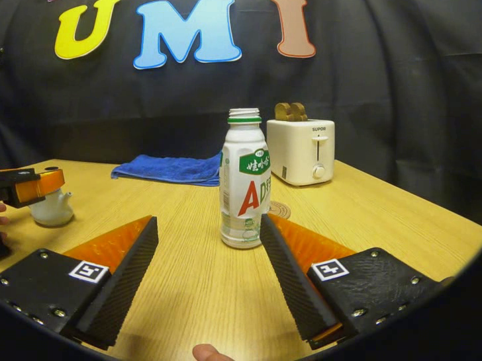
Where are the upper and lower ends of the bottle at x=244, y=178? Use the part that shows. x=244, y=108 and x=241, y=248
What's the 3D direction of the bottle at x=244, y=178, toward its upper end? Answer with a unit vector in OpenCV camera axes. [0.01, -0.95, -0.31]
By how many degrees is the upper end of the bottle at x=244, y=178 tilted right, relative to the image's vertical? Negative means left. 2
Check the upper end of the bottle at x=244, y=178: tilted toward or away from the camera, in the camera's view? toward
